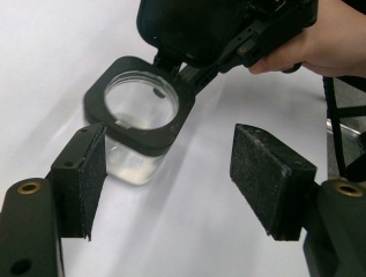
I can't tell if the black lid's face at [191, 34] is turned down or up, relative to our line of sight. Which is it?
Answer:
down
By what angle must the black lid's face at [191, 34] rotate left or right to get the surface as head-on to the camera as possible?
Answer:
turn it 14° right
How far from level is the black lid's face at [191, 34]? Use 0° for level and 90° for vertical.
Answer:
81°
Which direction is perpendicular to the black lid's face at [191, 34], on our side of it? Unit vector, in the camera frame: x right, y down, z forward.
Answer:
[-0.26, 0.68, -0.68]
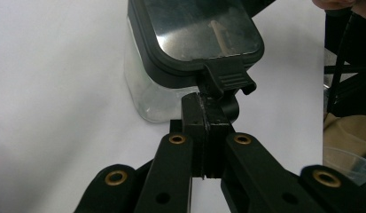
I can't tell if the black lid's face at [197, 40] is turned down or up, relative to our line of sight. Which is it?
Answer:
up
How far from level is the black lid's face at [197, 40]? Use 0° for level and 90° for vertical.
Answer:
5°
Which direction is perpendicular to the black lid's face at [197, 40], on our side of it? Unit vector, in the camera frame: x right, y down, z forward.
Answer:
[0.23, -0.33, -0.92]
